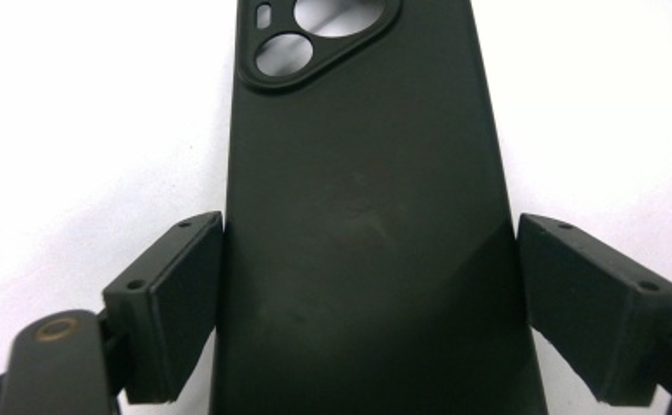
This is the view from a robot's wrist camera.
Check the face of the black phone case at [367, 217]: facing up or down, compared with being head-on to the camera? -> Up.
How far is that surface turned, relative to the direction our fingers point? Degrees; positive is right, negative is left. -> -3
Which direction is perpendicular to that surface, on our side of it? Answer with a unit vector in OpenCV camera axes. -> (-0.05, -0.31, -0.95)
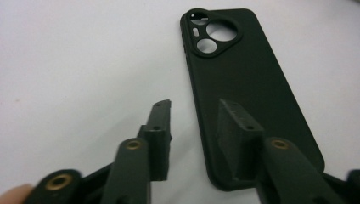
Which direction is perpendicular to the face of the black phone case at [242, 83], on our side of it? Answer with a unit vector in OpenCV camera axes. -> (0.04, -0.45, -0.89)
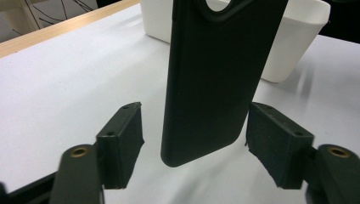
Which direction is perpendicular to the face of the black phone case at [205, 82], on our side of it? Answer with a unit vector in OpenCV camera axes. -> (0.50, 0.44, -0.75)
